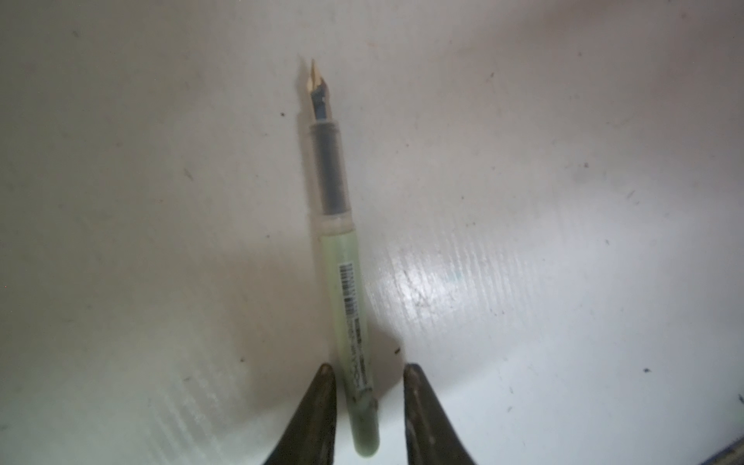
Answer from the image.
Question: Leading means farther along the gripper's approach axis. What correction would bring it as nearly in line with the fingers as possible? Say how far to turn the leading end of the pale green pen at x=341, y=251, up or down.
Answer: Turn it 72 degrees down

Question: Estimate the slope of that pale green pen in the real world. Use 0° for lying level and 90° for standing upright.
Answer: 2 degrees

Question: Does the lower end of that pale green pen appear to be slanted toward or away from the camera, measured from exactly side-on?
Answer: Away from the camera

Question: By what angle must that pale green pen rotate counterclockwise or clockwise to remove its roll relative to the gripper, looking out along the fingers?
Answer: Turn it 7 degrees clockwise

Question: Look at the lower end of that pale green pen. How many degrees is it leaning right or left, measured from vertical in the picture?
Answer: 8 degrees right

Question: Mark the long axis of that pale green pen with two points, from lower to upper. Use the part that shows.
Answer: x=369, y=456 and x=315, y=60

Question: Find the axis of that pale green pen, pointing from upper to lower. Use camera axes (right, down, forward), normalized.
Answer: (0.12, 0.98, 0.15)

